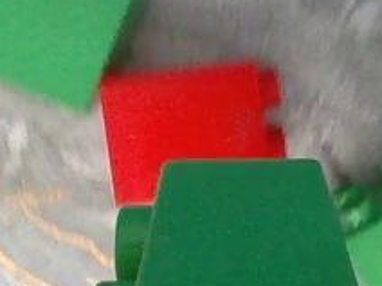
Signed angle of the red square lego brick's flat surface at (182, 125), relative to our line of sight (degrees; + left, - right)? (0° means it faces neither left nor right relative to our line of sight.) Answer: 5
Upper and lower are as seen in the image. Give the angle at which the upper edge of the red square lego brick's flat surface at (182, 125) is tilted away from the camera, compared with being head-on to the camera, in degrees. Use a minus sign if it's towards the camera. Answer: -8
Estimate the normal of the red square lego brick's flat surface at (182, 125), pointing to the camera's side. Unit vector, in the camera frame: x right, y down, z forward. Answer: x=-0.08, y=0.16, z=-0.98
